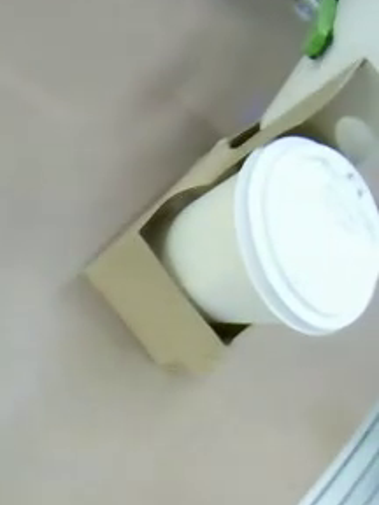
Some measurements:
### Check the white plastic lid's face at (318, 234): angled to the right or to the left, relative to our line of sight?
Right.

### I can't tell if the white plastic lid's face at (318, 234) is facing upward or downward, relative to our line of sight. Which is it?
Up.

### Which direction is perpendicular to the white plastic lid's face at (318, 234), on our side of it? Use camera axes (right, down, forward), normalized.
[0.50, -0.14, -0.85]

